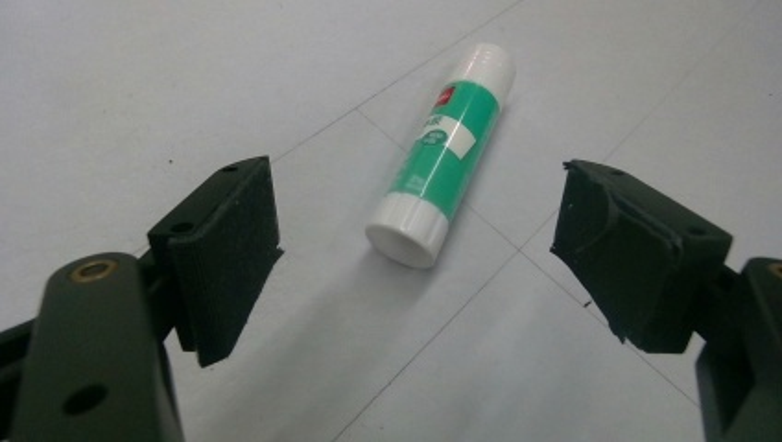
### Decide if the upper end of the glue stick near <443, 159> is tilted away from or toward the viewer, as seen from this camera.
away

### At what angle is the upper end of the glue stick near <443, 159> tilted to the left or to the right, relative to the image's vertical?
26° right

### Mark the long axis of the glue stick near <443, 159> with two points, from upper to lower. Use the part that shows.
<499, 46> and <393, 260>

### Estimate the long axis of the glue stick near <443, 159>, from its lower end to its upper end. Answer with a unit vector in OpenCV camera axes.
[0.42, -0.80, 0.42]

